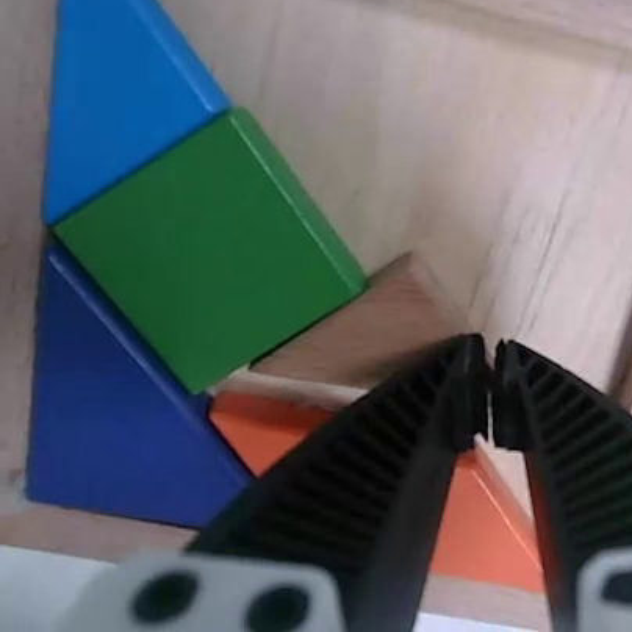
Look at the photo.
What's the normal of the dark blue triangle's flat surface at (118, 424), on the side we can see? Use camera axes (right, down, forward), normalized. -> [-0.21, 0.39, -0.90]
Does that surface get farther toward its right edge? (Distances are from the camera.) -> No
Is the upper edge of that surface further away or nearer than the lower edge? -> Nearer
